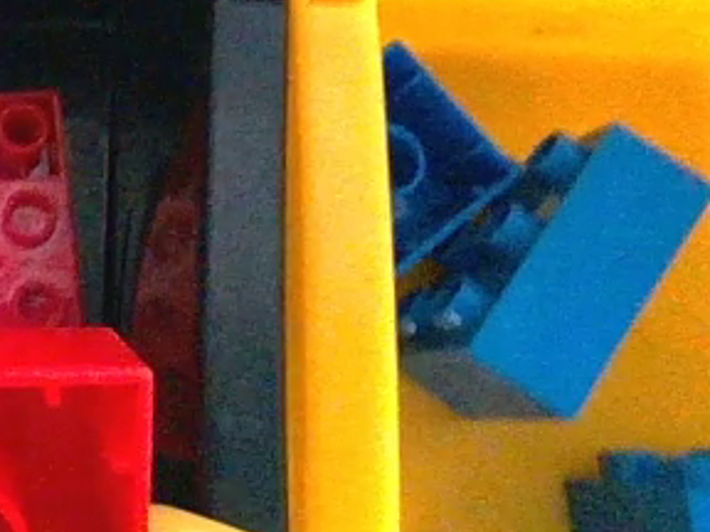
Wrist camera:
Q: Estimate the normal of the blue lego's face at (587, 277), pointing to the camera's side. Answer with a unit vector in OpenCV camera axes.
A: x=0.39, y=-0.15, z=-0.91
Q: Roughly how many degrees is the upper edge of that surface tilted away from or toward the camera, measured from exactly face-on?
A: 10 degrees away
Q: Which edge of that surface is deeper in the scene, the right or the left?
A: right
